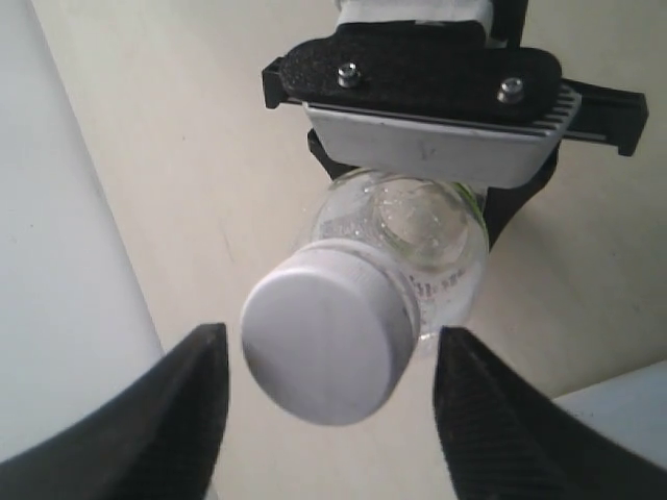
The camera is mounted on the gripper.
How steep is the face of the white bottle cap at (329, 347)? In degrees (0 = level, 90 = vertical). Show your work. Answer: Normal (right, down, forward): [-0.42, 0.20, -0.88]
Up: [-0.59, 0.08, -0.80]
Result: 13 degrees.
